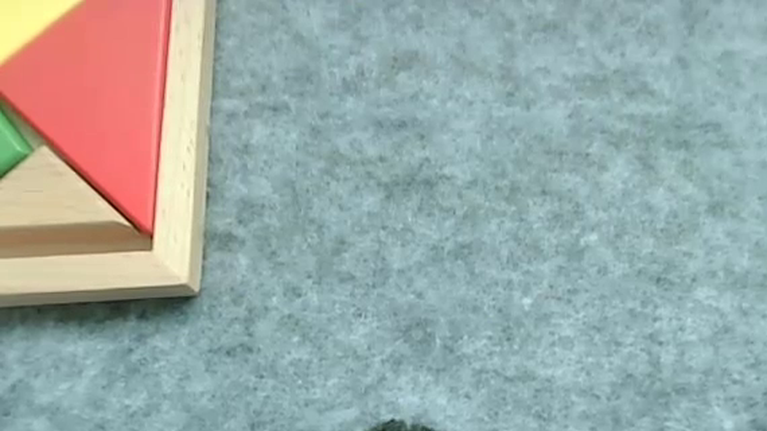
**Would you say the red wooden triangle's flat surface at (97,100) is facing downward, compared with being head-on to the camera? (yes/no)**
No.

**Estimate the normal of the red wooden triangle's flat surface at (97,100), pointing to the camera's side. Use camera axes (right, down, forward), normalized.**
x=-0.06, y=-0.44, z=-0.90

